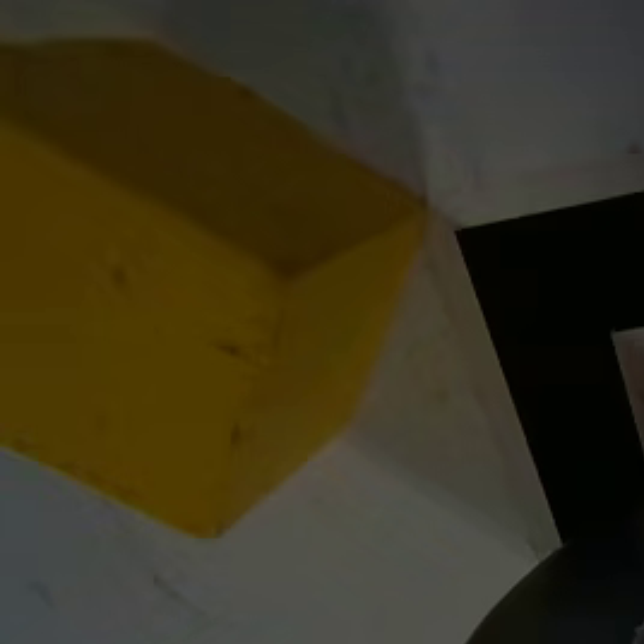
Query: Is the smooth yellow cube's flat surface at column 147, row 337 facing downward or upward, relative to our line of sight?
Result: down
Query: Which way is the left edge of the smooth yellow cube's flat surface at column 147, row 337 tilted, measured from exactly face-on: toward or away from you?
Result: away
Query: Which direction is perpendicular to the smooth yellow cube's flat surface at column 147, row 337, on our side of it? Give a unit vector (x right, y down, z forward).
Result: x=-0.40, y=0.29, z=-0.87
